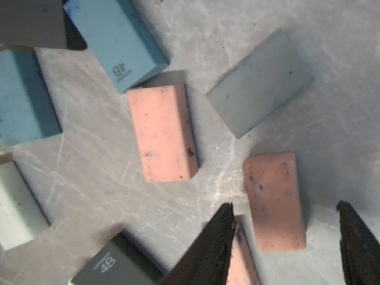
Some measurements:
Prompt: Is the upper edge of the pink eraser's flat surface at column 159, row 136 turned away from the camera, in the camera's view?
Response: No.

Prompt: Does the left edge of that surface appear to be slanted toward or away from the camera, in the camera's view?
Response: Away.

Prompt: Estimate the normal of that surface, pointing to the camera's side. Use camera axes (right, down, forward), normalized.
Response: [-0.49, 0.33, -0.80]

